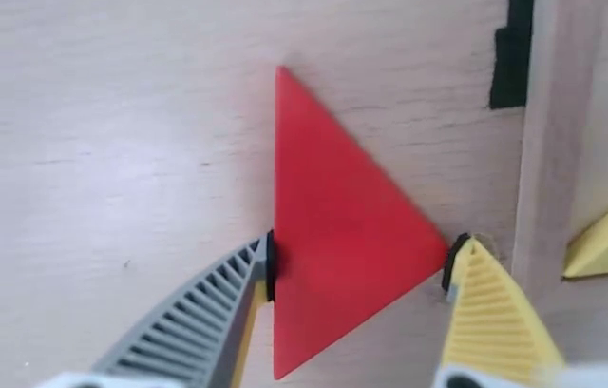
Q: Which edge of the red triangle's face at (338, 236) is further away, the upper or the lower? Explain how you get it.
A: Normal (right, down, forward): x=0.01, y=0.43, z=-0.90
Result: Lower
